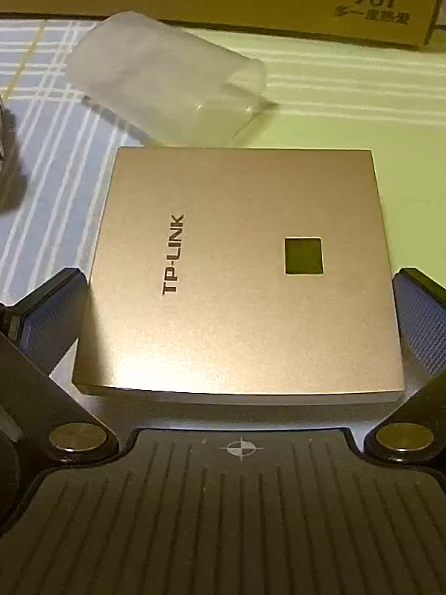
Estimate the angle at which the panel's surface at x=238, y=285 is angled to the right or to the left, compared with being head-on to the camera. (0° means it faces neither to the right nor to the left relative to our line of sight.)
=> 1 degree left.
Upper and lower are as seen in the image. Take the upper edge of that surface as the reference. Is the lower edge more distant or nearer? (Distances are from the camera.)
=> Nearer.
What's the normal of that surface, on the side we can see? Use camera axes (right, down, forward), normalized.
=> [-0.04, -0.43, -0.90]
